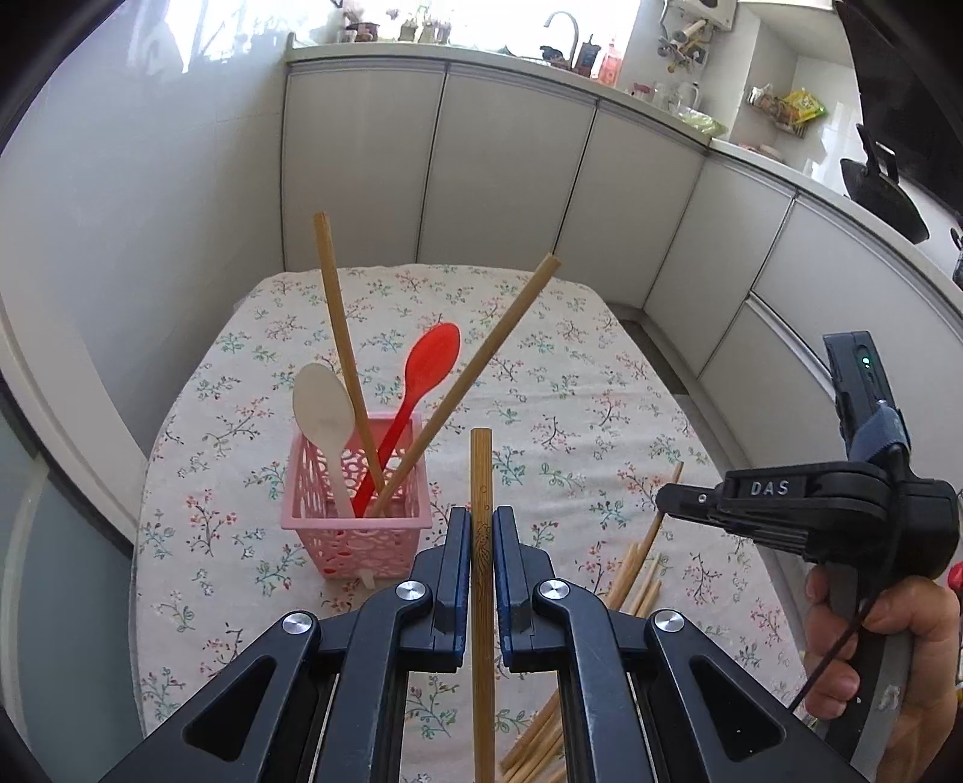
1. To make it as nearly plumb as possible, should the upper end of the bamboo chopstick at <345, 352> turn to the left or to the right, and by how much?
turn it 11 deg to the right
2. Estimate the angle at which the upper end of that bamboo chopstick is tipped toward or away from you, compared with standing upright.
28 deg away from me
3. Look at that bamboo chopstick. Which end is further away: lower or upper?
the lower end
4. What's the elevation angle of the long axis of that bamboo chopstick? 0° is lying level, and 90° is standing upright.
60 deg
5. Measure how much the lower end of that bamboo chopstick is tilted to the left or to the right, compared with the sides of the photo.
12 deg to the right
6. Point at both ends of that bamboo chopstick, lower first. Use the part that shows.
<382, 490> and <320, 212>
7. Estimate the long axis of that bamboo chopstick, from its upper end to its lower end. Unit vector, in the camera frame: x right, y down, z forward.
(0.13, 0.94, 0.33)
